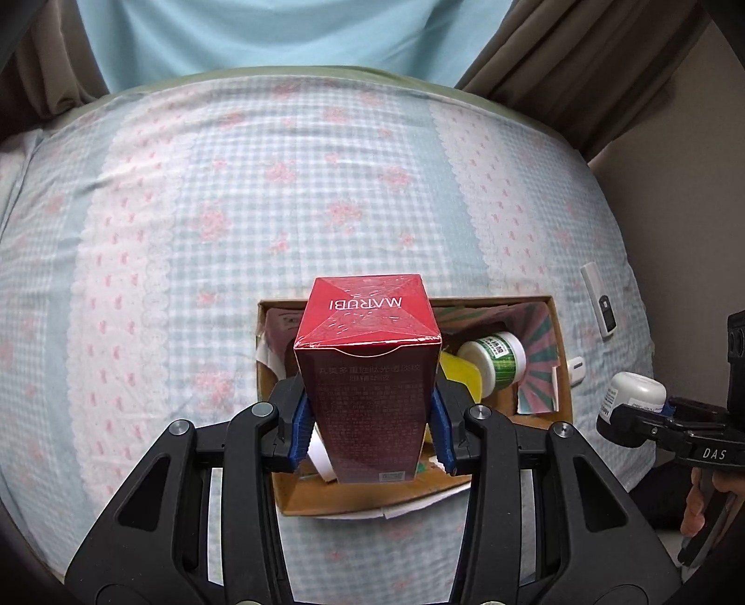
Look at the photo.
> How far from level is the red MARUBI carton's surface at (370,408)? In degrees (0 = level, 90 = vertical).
50 degrees
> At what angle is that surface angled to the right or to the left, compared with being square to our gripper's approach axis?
Right by 1 degree
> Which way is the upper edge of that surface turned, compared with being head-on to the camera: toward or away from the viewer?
Toward
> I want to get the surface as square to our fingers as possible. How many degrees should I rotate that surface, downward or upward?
Turn it up by 14 degrees
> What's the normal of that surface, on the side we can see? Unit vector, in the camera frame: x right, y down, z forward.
x=0.02, y=0.54, z=-0.84
